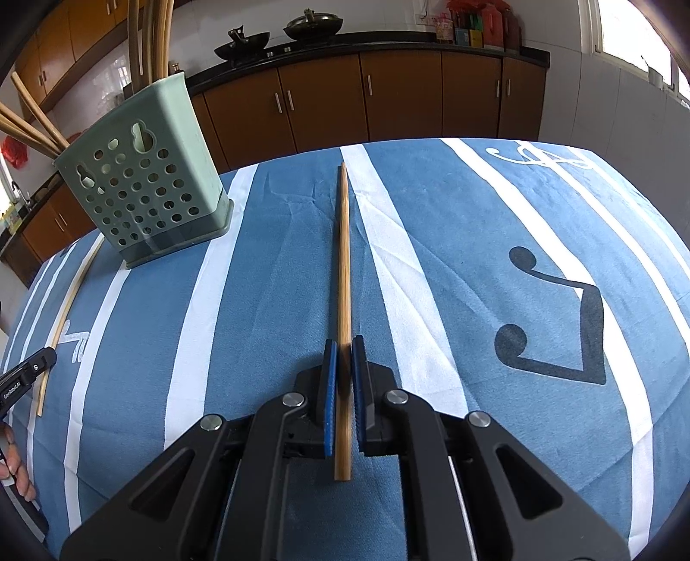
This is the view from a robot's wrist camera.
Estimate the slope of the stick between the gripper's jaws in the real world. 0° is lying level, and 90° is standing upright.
1 degree.
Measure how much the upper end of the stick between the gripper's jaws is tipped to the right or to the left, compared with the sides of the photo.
0 degrees.
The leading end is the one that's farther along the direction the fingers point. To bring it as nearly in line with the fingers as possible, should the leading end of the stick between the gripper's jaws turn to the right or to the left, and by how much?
0 degrees.
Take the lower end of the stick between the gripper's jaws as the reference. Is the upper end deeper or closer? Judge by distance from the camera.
Deeper.
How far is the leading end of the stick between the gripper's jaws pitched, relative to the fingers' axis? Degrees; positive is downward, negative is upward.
-34
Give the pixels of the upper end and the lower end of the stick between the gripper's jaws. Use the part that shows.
column 344, row 162 and column 344, row 480
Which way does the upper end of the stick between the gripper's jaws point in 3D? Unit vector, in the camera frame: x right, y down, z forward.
x=0.00, y=-0.75, z=0.66
